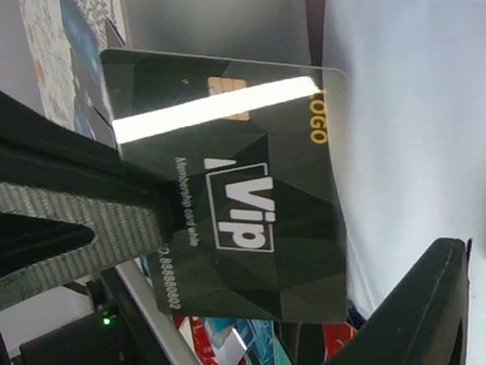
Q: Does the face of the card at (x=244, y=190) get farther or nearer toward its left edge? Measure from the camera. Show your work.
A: Normal (right, down, forward): [-0.39, 0.52, -0.75]
Result: Farther.
